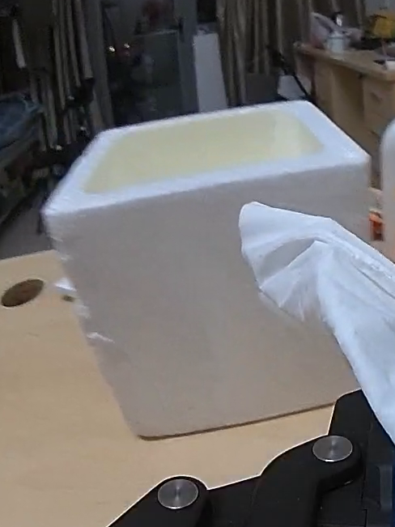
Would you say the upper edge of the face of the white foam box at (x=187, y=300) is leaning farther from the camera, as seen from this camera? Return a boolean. false
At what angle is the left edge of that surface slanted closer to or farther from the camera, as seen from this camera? 0 degrees
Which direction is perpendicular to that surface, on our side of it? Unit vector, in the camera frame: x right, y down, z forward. [0.00, 0.46, -0.89]
